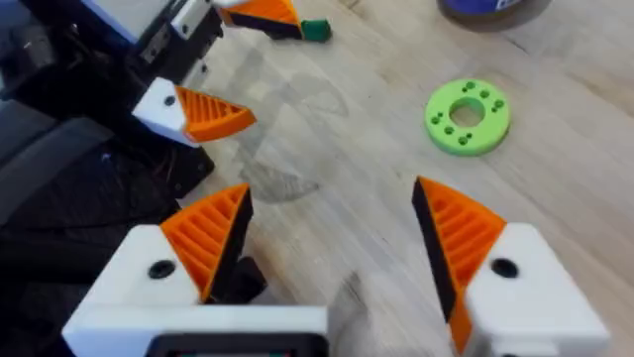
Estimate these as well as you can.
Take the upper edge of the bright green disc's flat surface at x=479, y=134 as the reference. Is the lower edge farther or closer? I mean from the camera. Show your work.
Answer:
Normal (right, down, forward): [-0.30, -0.30, -0.91]
Result: closer
